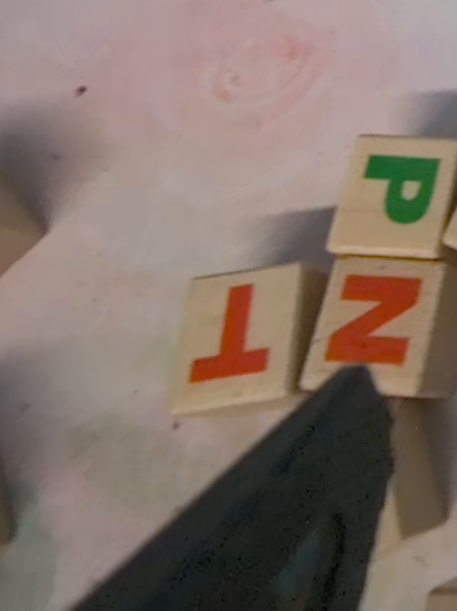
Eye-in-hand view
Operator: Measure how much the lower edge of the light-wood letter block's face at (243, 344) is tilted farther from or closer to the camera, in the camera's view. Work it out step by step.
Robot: Normal (right, down, forward): [-0.51, -0.17, -0.85]
Result: 9 degrees closer
